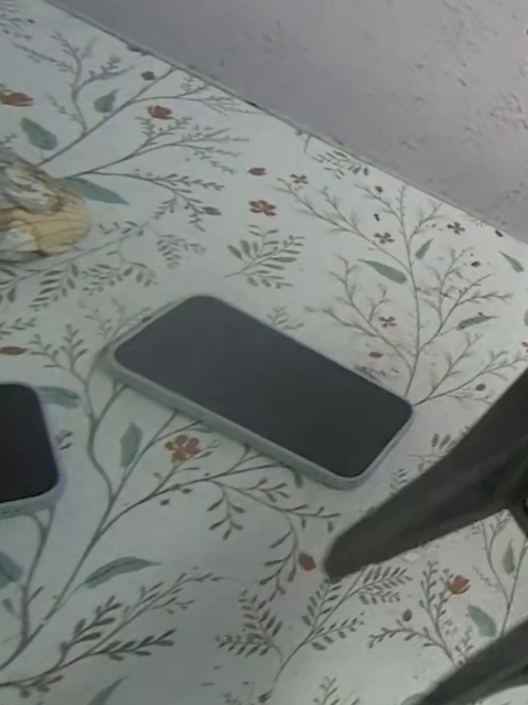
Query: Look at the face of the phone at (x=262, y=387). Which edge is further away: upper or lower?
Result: the upper edge
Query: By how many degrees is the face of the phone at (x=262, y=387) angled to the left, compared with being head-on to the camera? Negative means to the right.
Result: -6
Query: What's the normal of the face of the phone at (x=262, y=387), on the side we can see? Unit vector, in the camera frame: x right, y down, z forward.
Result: [0.09, -0.69, -0.72]
